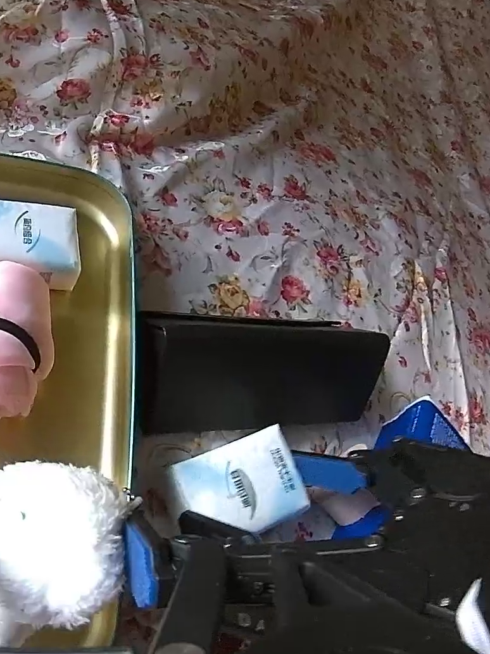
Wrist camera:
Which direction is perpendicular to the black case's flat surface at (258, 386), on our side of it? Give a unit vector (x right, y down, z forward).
[0.45, 0.43, -0.78]
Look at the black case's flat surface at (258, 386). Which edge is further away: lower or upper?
the lower edge
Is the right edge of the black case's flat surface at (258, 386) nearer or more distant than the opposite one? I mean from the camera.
more distant
